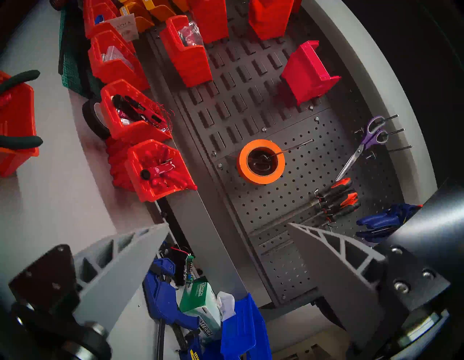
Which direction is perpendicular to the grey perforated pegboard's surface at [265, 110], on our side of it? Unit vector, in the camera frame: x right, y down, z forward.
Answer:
x=0.00, y=0.01, z=-1.00
